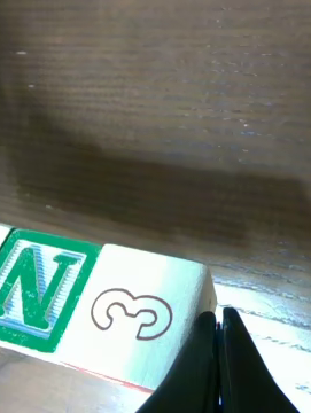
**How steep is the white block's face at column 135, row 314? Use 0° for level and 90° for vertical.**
31 deg

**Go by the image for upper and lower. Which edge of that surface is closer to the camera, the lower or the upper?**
lower

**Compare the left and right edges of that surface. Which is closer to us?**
right

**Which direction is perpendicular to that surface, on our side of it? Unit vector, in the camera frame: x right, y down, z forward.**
[-0.23, -0.48, -0.84]

